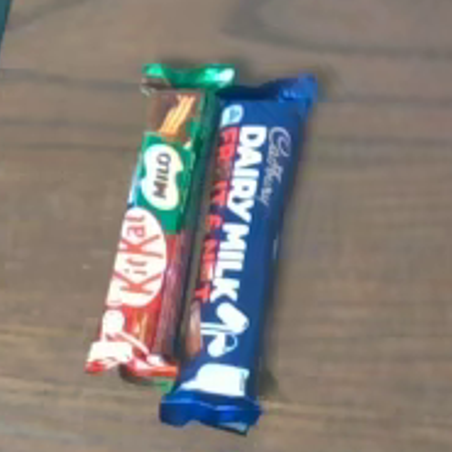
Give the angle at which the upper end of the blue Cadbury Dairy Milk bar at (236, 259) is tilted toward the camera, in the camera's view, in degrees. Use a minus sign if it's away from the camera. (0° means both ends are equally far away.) -19
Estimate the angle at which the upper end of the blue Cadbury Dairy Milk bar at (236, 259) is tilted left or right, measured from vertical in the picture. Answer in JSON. {"direction": "right", "degrees": 9}
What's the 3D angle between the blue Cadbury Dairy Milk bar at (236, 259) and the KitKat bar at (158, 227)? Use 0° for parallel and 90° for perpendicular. 2°.
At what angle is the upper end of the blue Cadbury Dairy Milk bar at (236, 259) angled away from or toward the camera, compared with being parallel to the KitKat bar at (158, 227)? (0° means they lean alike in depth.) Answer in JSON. {"direction": "away", "degrees": 2}
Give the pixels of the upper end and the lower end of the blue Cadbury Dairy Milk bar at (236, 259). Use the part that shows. (265, 73) and (208, 431)
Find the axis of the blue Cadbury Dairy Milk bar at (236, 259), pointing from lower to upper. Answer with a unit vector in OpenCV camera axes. x=0.12, y=-0.93, z=0.34
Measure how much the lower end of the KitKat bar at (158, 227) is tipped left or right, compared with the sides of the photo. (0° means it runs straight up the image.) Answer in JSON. {"direction": "left", "degrees": 11}
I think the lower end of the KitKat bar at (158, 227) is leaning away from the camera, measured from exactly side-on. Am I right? No.
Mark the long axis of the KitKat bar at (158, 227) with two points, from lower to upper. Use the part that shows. (128, 380) and (190, 61)
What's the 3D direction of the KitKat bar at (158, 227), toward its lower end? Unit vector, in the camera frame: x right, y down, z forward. x=-0.15, y=0.94, z=-0.31
